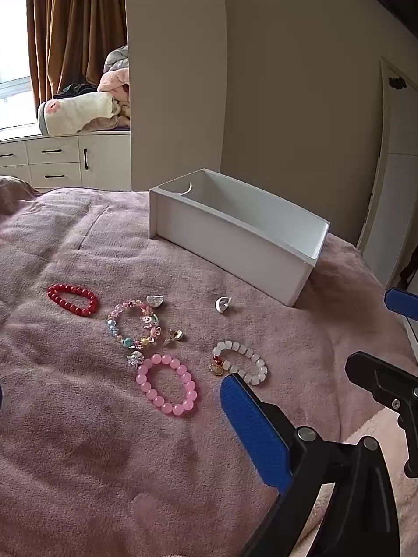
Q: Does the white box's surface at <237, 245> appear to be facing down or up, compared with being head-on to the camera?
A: Down
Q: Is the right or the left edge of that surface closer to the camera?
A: Right
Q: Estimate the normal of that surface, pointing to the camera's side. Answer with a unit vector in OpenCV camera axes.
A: (-0.54, 0.56, -0.63)
